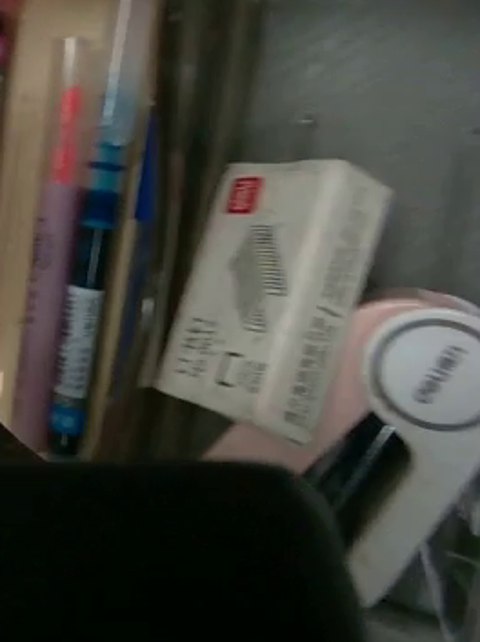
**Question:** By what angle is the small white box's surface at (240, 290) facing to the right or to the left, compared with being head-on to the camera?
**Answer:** left by 39 degrees

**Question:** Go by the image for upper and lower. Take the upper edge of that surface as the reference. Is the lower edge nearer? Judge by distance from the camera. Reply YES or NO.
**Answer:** YES

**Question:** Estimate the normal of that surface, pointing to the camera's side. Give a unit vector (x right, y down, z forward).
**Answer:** (-0.60, -0.30, -0.74)

